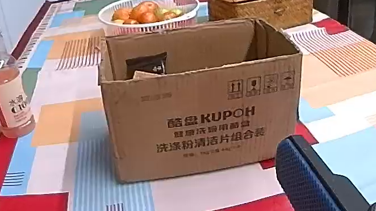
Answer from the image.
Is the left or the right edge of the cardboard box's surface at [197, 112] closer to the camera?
The left edge
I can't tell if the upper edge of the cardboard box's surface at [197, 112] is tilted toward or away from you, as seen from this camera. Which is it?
Toward me
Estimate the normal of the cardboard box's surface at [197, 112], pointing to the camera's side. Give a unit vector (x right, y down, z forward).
[0.16, 0.53, -0.83]
